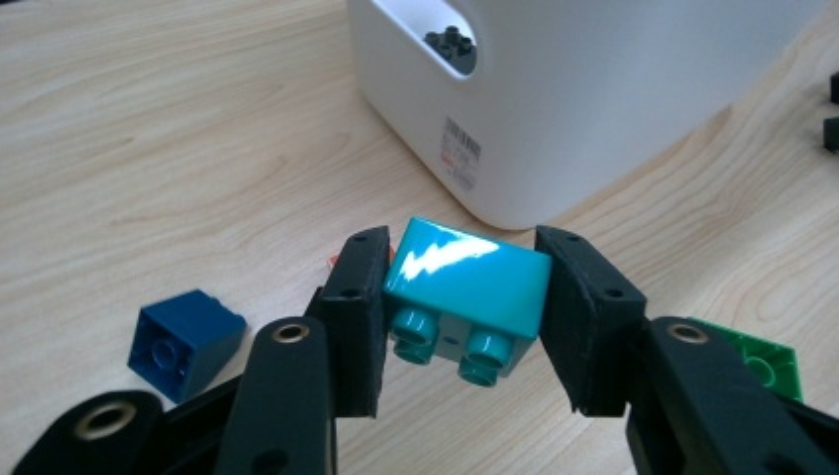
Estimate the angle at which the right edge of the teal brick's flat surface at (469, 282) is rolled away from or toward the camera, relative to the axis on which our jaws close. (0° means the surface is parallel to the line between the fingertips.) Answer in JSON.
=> {"direction": "away", "degrees": 4}
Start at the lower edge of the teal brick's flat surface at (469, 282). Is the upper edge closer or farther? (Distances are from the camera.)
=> Farther
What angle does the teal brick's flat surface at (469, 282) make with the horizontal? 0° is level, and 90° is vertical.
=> 5 degrees
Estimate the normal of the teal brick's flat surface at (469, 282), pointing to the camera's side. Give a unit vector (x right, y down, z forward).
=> x=0.06, y=-0.44, z=-0.89
